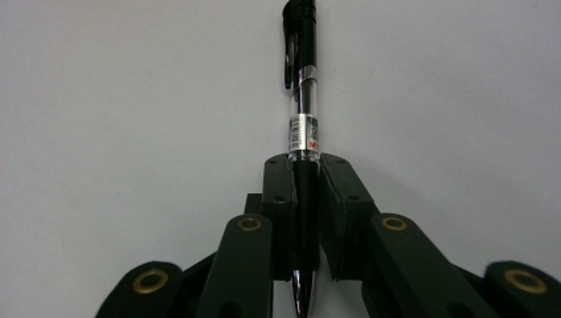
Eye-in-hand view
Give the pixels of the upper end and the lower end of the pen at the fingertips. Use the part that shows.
(299, 0) and (309, 317)
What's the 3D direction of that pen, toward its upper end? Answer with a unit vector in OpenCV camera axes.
[0.00, -0.95, 0.32]
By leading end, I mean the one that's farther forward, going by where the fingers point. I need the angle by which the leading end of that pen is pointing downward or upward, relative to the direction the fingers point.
53° up
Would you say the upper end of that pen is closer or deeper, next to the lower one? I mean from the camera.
deeper
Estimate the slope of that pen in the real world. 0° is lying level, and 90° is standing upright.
1°
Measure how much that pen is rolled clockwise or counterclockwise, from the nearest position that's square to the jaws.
0°
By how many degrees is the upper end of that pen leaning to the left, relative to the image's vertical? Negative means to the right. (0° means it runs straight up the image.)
2
